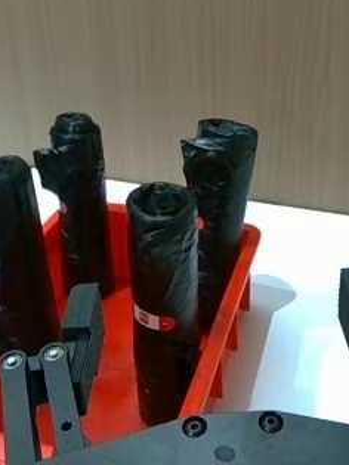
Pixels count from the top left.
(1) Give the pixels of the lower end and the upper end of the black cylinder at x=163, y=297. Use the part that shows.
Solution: x=166, y=423 and x=161, y=183
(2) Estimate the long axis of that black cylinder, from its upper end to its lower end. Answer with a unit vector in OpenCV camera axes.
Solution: [0.01, 0.85, 0.53]
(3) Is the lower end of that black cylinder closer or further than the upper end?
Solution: further
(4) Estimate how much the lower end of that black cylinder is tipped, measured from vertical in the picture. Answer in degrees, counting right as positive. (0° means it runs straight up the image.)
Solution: 1
